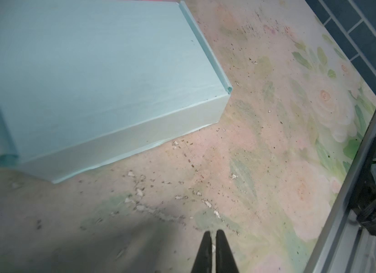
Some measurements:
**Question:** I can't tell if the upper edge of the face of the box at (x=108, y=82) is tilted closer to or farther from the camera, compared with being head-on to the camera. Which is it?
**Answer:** Farther from the camera.

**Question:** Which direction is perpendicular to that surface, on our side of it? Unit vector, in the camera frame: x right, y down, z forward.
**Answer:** x=0.22, y=-0.35, z=-0.91

